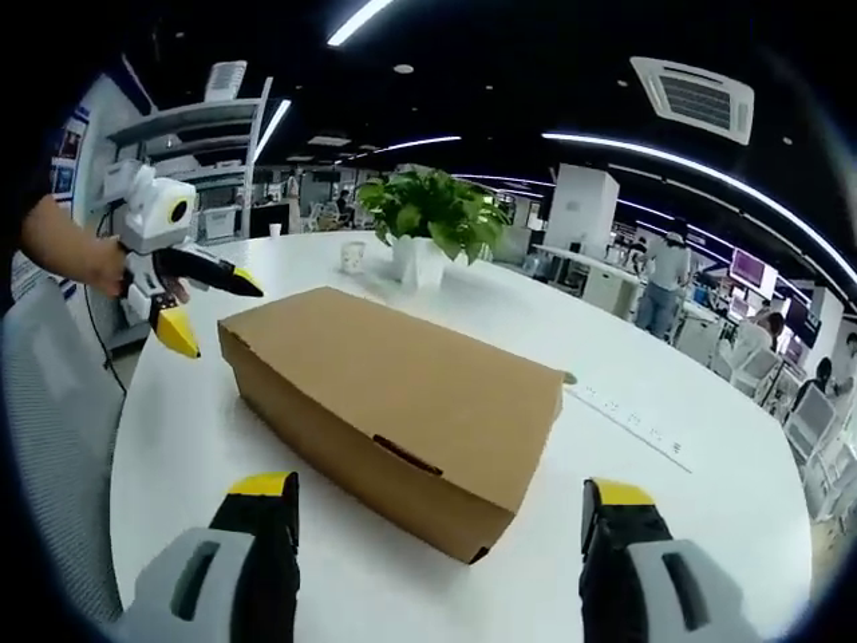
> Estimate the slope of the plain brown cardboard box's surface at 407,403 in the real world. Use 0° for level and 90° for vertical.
1°
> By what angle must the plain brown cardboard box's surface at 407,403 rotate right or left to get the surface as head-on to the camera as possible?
turn it 7° left
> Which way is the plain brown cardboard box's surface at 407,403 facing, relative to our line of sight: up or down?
up
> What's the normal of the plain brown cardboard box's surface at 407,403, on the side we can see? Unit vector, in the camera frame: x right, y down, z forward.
[0.13, -0.91, -0.40]
